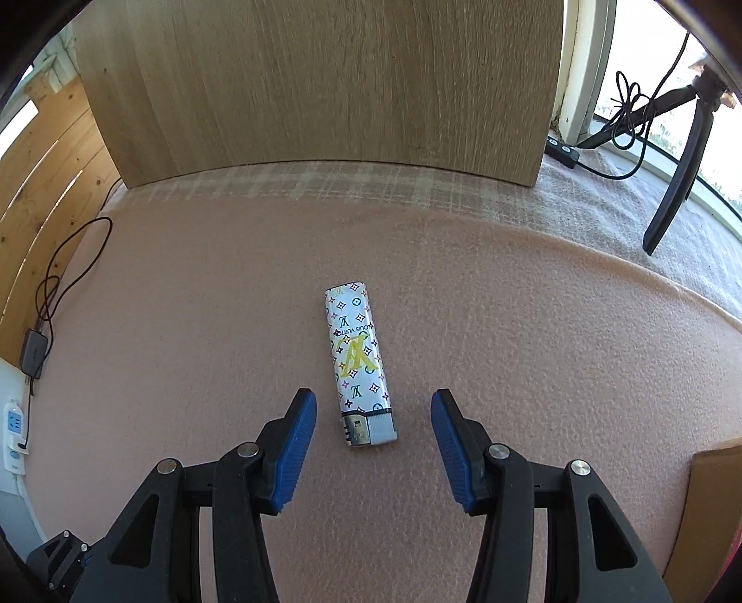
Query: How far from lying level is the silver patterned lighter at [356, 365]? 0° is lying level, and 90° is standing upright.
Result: 1°.
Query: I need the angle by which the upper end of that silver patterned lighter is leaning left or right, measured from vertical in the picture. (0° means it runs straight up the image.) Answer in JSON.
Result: {"direction": "left", "degrees": 9}
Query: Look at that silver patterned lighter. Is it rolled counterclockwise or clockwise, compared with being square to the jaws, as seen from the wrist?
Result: Counterclockwise.
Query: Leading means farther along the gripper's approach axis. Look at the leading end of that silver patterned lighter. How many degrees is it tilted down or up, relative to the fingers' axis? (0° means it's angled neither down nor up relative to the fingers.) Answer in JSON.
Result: {"direction": "up", "degrees": 51}
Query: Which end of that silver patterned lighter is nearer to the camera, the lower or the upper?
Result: Lower.
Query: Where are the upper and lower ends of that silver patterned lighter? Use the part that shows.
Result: [344, 283] and [369, 446]
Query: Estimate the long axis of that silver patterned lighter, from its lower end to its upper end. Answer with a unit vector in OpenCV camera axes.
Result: (-0.17, -0.87, 0.47)
